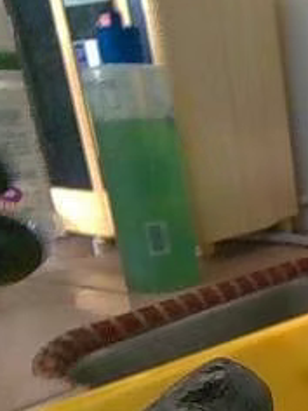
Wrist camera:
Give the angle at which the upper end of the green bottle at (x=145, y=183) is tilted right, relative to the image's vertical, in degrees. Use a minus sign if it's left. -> -8
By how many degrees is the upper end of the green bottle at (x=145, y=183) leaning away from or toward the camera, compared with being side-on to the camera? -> 6° toward
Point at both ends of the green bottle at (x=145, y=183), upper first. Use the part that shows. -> (x=128, y=65) and (x=160, y=292)
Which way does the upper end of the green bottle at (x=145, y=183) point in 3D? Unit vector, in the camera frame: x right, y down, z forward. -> (-0.09, -0.99, -0.13)
